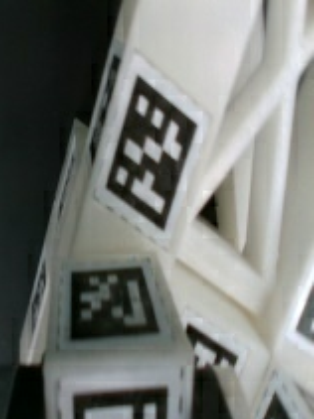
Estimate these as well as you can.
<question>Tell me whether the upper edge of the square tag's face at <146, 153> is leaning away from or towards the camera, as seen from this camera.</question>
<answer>towards</answer>
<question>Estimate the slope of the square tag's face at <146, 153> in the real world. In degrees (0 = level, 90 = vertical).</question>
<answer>2°</answer>
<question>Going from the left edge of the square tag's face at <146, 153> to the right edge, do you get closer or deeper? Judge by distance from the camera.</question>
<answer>deeper</answer>
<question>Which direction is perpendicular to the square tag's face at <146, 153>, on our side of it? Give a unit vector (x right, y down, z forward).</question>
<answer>(0.23, 0.30, -0.93)</answer>
